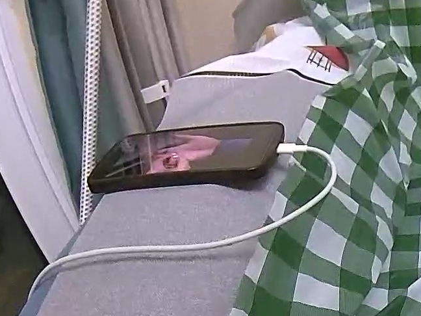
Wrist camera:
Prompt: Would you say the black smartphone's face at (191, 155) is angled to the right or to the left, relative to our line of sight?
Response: To the left

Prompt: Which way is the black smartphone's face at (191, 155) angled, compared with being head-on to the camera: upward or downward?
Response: Upward

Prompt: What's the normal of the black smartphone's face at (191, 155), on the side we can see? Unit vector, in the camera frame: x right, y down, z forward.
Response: (-0.20, -0.86, -0.47)

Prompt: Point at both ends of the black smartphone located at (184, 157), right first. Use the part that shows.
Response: (284, 149) and (87, 171)

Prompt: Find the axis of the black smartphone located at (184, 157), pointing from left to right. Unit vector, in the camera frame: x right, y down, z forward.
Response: (0.95, -0.04, -0.32)

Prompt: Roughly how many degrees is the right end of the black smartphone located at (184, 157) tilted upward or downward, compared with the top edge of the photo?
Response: Upward by 7°

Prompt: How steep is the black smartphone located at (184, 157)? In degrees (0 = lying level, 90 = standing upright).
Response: 9°

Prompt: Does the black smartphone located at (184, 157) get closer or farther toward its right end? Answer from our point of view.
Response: Closer

